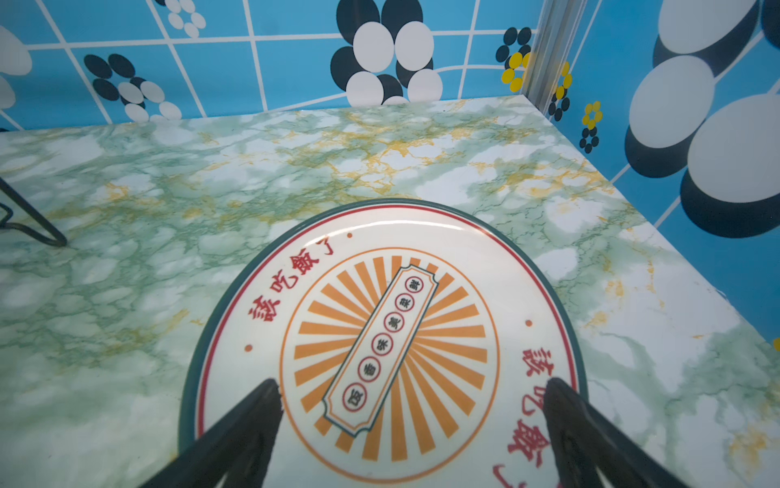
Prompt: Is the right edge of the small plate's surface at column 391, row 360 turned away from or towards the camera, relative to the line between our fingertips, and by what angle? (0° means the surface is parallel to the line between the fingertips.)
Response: 0 degrees.

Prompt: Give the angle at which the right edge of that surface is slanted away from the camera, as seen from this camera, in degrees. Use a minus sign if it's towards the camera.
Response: -3

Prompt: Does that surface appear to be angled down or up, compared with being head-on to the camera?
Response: Up.

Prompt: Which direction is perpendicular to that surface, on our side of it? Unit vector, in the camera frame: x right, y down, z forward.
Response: (-0.05, -0.64, -0.77)

